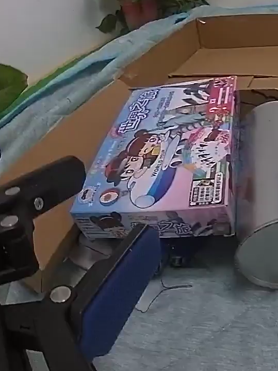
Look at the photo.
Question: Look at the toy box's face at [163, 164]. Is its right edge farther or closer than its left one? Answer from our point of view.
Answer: closer

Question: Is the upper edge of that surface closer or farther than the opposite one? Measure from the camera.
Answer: farther

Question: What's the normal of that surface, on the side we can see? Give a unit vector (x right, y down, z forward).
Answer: (-0.37, -0.69, -0.62)

